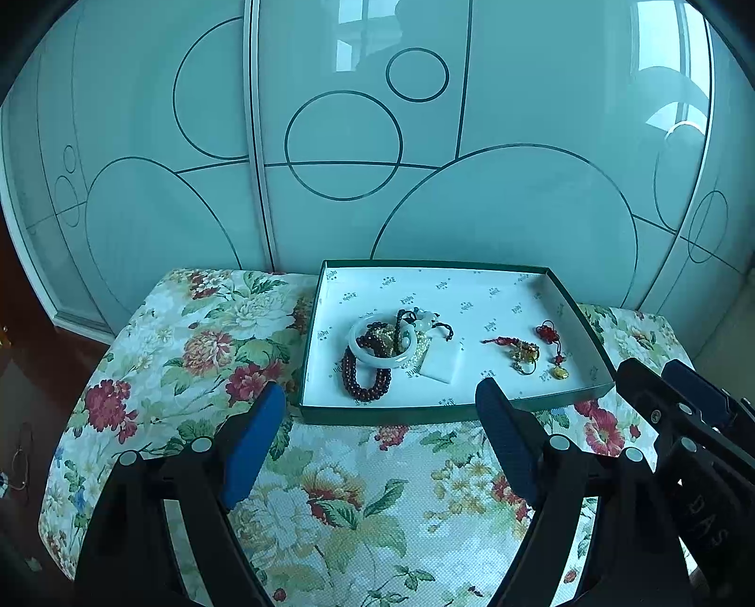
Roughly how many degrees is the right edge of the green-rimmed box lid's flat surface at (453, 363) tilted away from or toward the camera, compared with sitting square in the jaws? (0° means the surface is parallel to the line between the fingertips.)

Away by 2°.

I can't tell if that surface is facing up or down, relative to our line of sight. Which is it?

Up.

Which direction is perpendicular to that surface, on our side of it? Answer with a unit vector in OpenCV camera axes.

(0.04, -0.75, -0.66)

